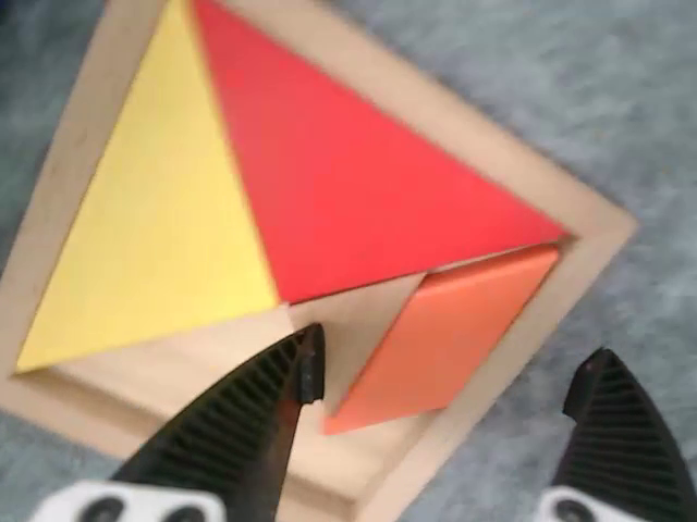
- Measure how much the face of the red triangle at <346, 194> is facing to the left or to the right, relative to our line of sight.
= left by 1 deg
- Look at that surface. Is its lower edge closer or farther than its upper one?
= farther
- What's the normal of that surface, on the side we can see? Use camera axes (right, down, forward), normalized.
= (-0.01, 0.36, -0.93)
